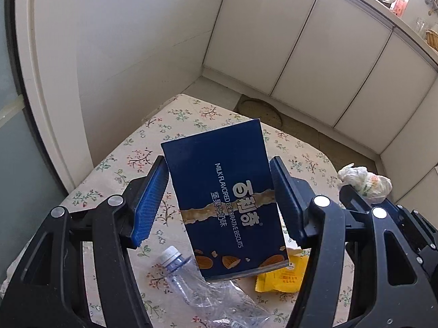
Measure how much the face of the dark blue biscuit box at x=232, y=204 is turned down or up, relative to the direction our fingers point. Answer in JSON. {"direction": "up", "degrees": 24}
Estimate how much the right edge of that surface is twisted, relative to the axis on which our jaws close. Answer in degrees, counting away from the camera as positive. -3
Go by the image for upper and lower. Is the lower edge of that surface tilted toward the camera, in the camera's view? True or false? False.
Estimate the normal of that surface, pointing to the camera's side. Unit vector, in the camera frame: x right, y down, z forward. [-0.04, 0.10, -0.99]
